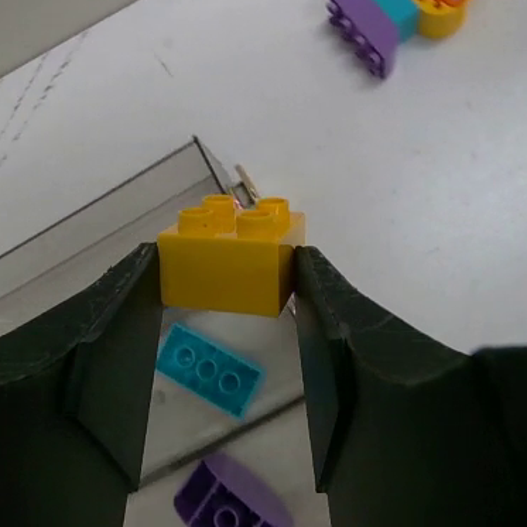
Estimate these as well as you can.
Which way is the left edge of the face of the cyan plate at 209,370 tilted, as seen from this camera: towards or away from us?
away
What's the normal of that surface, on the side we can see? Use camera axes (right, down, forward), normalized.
x=-0.18, y=-0.10, z=-0.98
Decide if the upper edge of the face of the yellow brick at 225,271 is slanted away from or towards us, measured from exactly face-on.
towards
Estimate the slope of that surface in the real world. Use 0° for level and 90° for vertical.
21°
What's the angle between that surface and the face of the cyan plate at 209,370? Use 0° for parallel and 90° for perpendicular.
21°
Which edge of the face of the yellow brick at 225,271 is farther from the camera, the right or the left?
left
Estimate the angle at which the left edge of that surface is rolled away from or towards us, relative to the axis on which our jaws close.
away by 19°
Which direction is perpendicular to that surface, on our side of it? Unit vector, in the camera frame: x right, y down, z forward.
x=-0.31, y=0.23, z=-0.92
